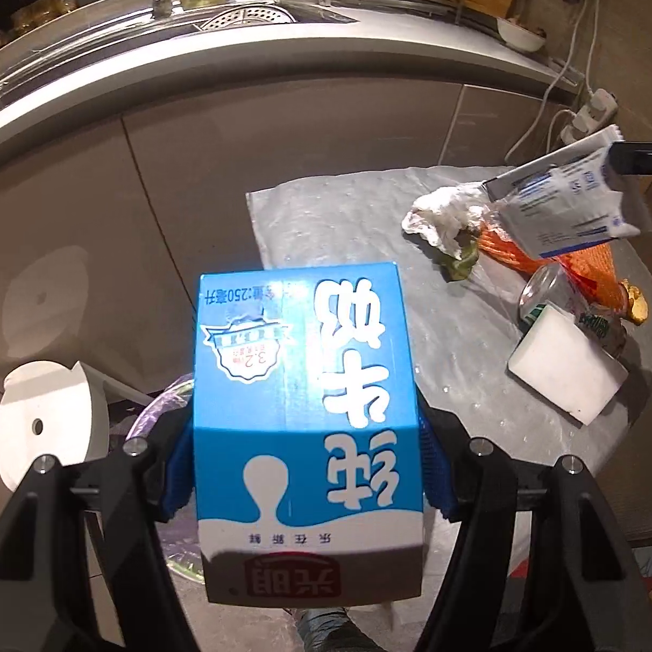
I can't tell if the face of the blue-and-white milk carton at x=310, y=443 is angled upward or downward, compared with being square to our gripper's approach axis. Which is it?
upward

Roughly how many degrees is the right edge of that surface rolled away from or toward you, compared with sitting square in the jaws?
3 degrees toward me

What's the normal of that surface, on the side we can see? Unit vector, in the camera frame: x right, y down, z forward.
(0.02, -0.34, -0.94)

